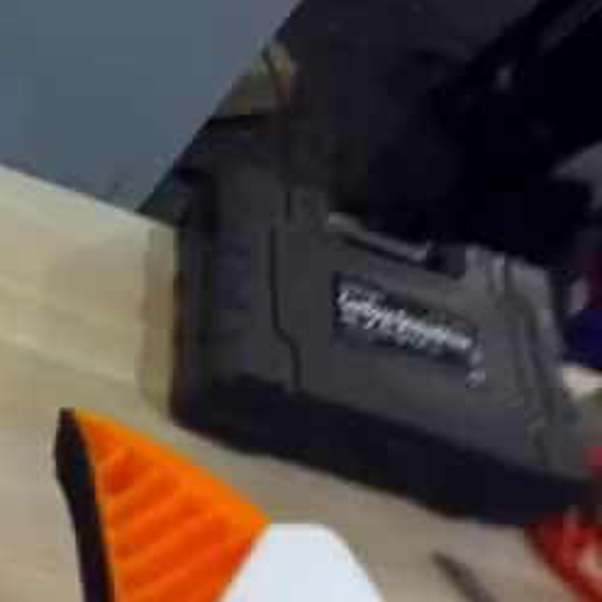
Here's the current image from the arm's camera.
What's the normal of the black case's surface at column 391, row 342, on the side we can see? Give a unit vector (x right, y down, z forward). x=0.57, y=-0.51, z=-0.65
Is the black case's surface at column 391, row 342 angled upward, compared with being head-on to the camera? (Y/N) Y
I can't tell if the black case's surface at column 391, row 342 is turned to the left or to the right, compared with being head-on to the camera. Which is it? Right
